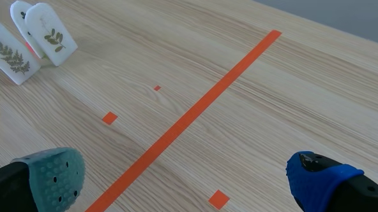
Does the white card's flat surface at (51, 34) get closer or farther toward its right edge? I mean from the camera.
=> farther
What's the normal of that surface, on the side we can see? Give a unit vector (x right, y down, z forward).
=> x=0.79, y=0.31, z=-0.53
